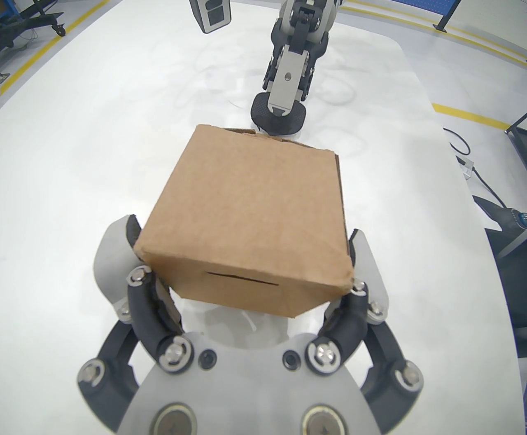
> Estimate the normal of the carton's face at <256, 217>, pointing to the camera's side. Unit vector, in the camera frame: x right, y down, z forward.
x=0.13, y=-0.51, z=-0.85
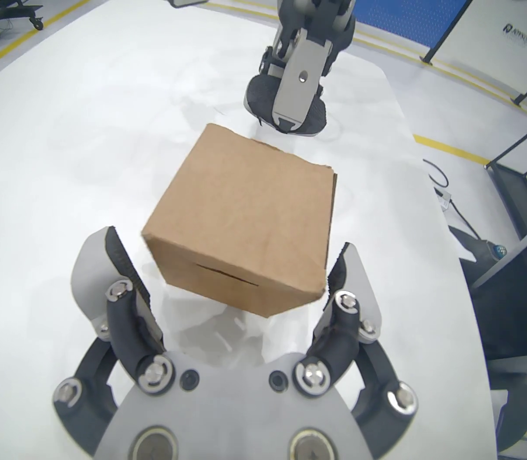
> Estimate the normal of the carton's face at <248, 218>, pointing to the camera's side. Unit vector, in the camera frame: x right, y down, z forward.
x=0.28, y=-0.44, z=-0.85
